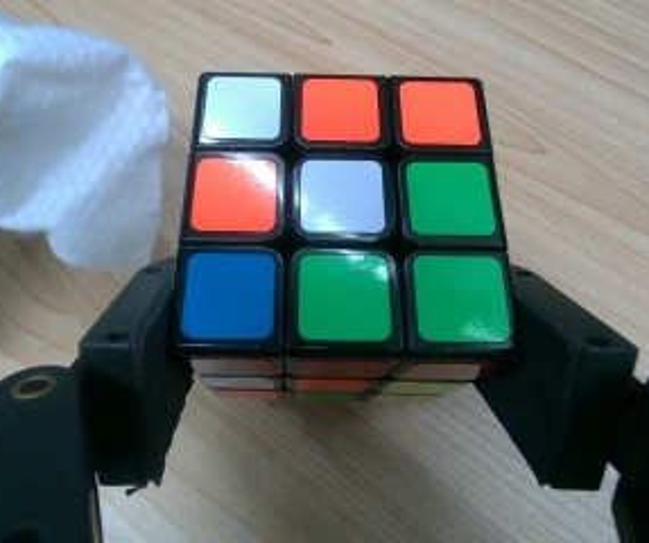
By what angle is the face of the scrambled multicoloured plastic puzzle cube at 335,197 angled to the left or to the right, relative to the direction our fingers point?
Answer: To the left by 2 degrees.
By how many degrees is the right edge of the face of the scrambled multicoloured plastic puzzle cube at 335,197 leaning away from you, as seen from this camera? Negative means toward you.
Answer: 6
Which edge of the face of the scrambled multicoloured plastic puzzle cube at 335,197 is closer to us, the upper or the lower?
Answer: The lower edge.
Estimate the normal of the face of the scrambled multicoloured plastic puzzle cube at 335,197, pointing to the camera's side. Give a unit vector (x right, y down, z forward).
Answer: x=0.07, y=-0.39, z=-0.92
